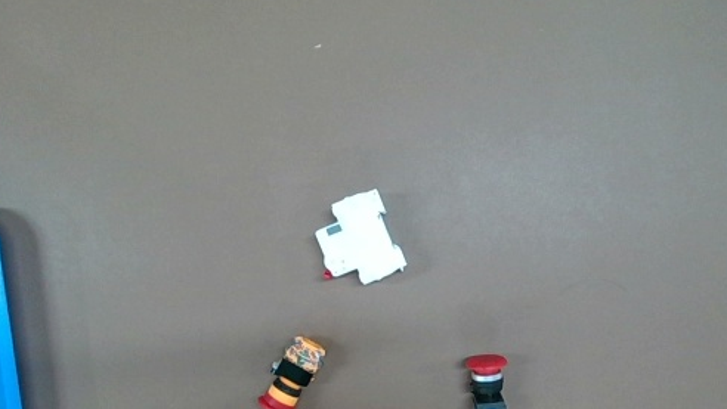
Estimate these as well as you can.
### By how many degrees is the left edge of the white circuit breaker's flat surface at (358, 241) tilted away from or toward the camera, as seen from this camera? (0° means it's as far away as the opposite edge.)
7 degrees away.

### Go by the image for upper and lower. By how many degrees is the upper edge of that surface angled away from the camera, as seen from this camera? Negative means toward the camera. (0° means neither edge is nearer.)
1

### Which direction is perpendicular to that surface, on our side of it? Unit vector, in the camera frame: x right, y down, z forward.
[-0.11, -0.07, -0.99]

